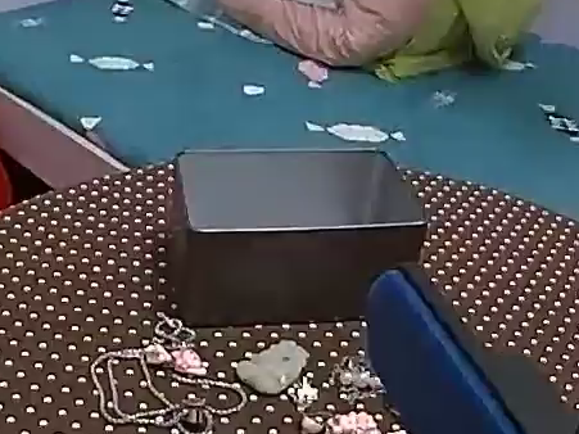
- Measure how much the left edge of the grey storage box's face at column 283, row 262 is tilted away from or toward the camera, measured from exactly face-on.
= 15° toward the camera
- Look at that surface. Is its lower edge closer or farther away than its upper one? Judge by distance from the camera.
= farther away
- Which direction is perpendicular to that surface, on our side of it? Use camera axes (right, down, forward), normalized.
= [0.22, 0.51, -0.83]
